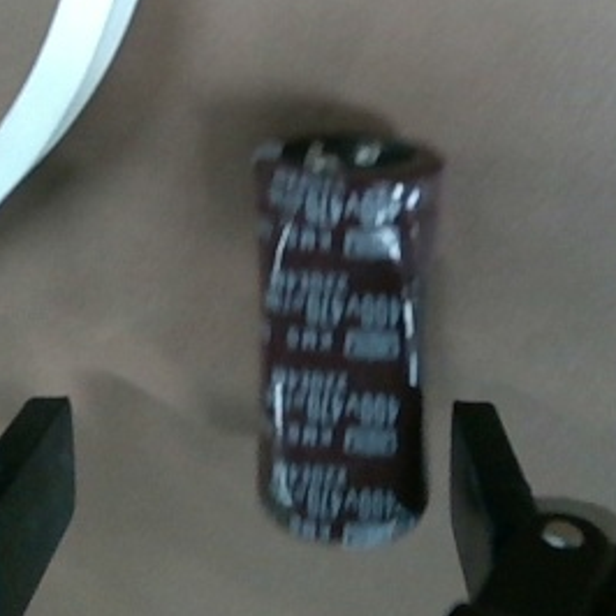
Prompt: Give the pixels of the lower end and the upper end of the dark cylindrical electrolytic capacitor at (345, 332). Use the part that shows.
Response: (341, 547) and (349, 135)

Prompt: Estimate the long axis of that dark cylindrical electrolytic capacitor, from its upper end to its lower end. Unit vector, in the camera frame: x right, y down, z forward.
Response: [-0.01, 0.92, 0.39]

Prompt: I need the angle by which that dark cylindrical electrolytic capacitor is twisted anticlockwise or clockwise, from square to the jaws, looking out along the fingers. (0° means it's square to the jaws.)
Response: Clockwise by 2 degrees

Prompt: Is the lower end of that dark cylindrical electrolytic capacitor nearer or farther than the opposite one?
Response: Farther

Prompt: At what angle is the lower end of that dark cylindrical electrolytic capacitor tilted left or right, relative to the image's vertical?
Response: Left by 1 degree

